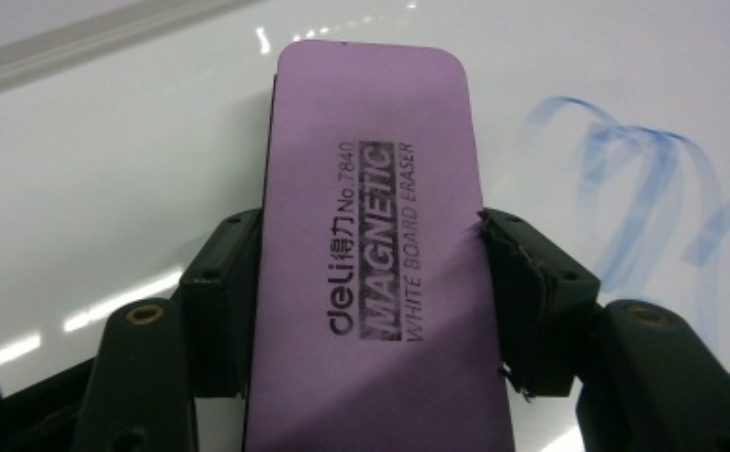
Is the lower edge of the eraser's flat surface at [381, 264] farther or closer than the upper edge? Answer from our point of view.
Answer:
Closer
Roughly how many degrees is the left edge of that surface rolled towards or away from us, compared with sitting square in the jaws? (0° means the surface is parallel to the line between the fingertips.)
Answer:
Towards by 3°
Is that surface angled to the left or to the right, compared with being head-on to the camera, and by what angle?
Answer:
Right by 10°
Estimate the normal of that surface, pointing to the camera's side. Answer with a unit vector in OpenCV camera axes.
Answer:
(0.13, -0.34, -0.93)
